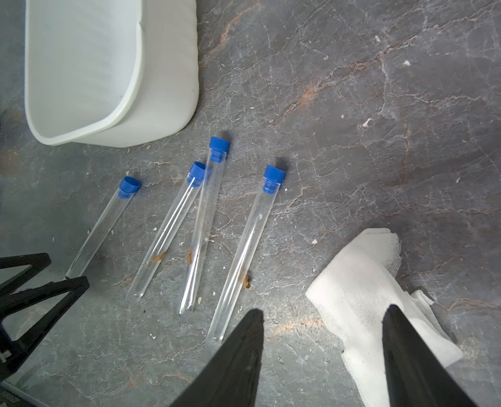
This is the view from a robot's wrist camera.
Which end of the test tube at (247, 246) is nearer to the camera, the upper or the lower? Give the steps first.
Ends: upper (275, 167); lower (212, 343)
Axis, lower to upper (right, down, forward): [0.33, -0.91, -0.26]
Result: Upper.
